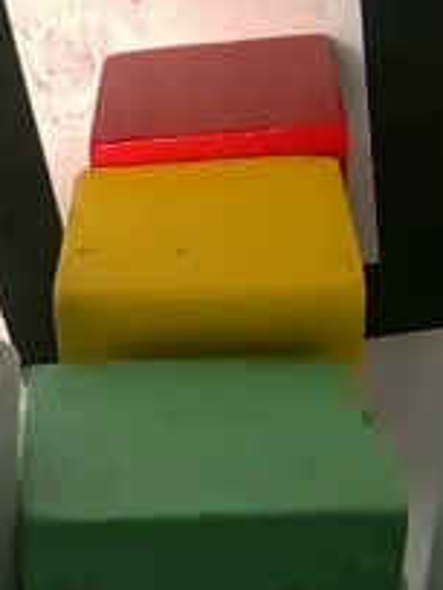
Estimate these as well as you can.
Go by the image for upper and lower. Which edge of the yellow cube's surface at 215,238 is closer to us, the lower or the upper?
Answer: the lower edge
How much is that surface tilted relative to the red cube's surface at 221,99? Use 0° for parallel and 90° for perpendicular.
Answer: 2 deg
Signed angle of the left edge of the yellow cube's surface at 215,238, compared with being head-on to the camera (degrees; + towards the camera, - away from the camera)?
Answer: -5
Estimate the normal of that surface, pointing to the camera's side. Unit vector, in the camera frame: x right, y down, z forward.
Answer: [-0.03, -0.86, -0.52]
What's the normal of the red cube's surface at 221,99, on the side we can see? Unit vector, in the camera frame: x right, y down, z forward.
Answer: [-0.04, -0.84, -0.54]
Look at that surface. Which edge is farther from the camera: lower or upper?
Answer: the upper edge
